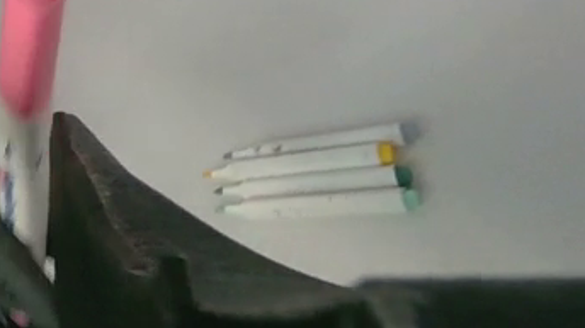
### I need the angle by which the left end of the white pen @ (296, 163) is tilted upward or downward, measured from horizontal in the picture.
7° down

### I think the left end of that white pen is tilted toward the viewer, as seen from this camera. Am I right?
No

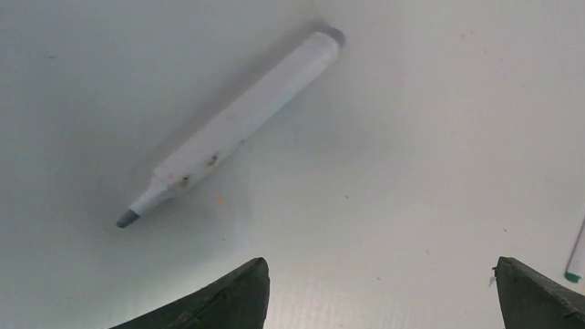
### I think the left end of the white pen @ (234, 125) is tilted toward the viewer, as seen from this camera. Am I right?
Yes

